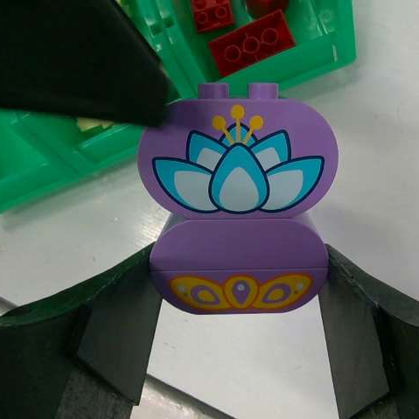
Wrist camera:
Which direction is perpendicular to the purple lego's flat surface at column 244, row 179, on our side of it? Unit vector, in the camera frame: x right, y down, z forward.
(-0.07, 0.38, -0.92)

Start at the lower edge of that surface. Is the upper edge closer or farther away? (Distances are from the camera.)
Closer.

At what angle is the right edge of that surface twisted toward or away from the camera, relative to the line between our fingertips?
Away by 3°.

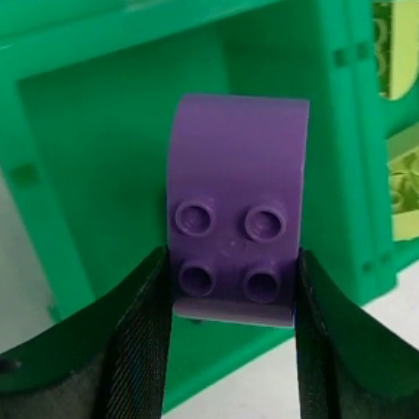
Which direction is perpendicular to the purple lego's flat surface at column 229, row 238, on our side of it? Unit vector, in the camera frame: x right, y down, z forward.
(-0.16, 0.33, -0.93)

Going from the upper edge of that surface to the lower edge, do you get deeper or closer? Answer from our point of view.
Deeper.

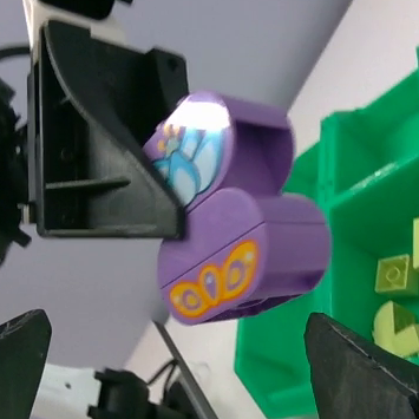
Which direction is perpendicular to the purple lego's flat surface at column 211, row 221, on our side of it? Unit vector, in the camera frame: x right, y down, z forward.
(-0.75, -0.03, -0.66)

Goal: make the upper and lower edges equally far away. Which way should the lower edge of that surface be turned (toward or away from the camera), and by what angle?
Turn it away from the camera by 2°.

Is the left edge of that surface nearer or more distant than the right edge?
More distant.

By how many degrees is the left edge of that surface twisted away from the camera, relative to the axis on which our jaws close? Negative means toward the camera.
50

